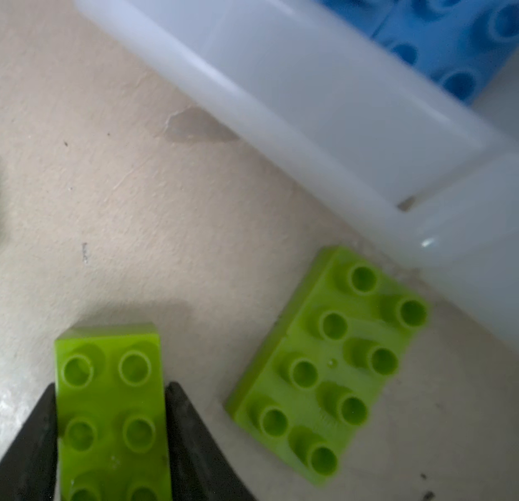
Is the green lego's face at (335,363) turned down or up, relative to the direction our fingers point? up
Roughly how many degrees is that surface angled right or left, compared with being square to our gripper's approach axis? left by 7 deg
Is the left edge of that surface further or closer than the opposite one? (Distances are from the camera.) closer
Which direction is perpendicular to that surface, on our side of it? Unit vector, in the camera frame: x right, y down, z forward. x=0.37, y=-0.13, z=-0.92
